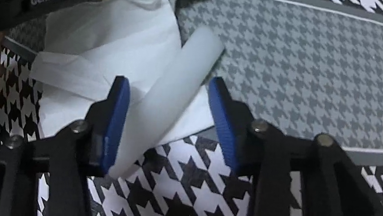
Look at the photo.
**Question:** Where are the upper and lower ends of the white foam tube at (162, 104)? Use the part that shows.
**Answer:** (212, 30) and (109, 174)

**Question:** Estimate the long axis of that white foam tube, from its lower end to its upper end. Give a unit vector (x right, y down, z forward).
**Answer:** x=0.53, y=-0.83, z=0.17

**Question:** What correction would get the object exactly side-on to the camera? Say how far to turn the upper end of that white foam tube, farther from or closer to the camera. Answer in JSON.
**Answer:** {"turn": "closer", "degrees": 8}

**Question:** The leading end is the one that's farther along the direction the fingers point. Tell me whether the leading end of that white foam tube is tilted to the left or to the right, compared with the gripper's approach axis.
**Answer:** Right.

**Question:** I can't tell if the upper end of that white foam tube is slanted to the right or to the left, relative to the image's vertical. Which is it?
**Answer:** Right.

